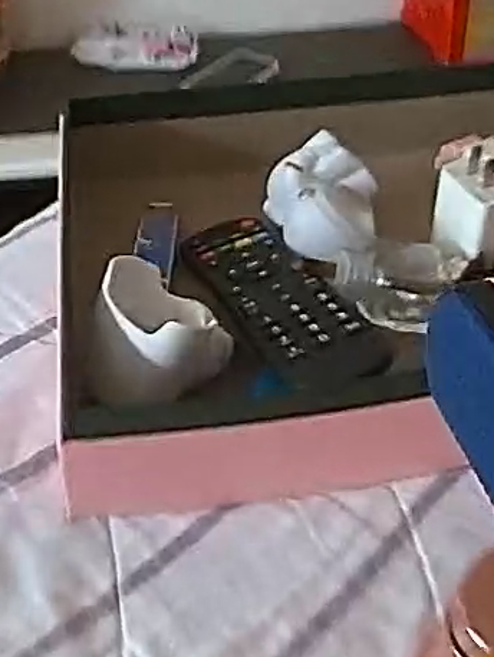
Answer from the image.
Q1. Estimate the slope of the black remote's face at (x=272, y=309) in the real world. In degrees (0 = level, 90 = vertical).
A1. 12°

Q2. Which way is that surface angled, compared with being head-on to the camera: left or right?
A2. Left

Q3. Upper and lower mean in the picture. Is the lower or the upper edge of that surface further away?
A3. Upper

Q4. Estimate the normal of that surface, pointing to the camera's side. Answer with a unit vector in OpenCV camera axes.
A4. x=-0.14, y=-0.81, z=-0.57

